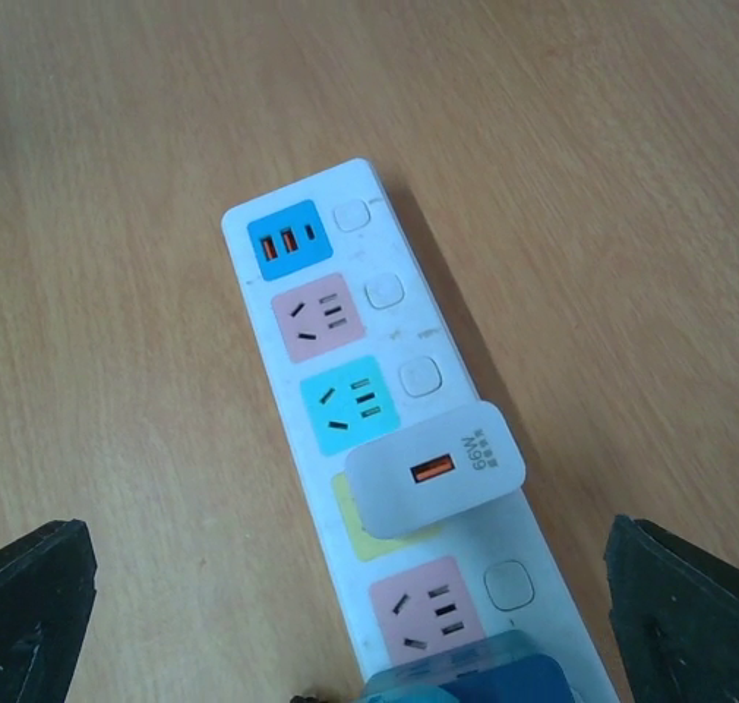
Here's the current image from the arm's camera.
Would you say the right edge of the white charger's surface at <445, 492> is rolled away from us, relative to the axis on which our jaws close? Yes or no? No.
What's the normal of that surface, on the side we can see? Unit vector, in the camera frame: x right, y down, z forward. x=-0.14, y=-0.31, z=-0.94
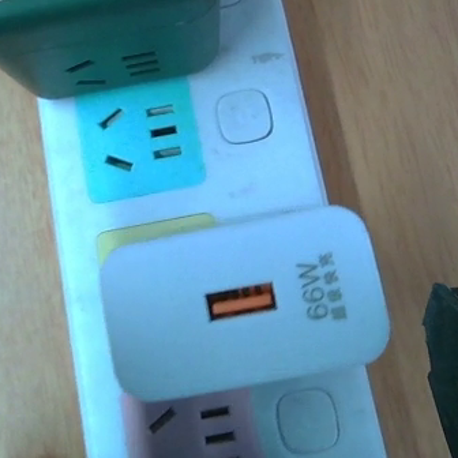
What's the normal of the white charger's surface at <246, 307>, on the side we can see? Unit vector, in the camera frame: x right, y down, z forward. x=0.02, y=0.03, z=-1.00
